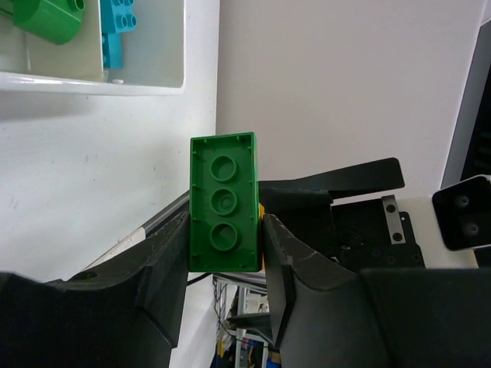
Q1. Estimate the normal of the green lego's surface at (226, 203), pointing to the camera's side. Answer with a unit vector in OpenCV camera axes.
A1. (-0.16, -0.26, -0.95)

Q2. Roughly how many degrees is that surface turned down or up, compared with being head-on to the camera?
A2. 12° up

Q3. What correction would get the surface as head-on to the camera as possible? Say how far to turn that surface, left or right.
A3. Turn it 13° right

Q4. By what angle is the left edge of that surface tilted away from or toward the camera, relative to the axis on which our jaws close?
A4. 9° away

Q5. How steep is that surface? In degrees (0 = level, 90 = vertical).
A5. 89°

